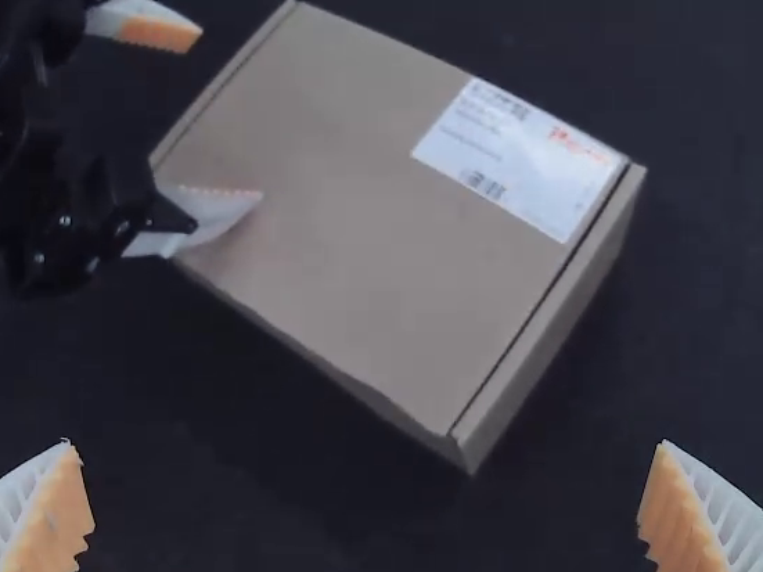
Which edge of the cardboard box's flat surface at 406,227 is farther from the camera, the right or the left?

Left.

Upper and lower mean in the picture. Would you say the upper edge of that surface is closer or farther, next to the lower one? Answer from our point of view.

Farther.

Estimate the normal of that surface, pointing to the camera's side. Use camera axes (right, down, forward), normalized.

(-0.19, -0.36, -0.91)

